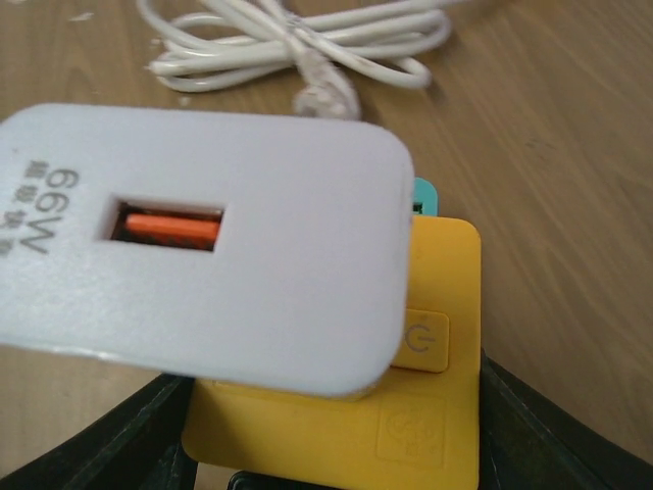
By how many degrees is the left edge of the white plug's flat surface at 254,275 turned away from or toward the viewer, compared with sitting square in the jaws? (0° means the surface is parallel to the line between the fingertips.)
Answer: Away from the viewer by 2°.
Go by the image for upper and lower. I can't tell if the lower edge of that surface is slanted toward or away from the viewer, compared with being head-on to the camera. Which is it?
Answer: Toward the viewer.
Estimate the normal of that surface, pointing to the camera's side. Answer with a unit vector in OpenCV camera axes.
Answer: [-0.04, -0.33, -0.94]
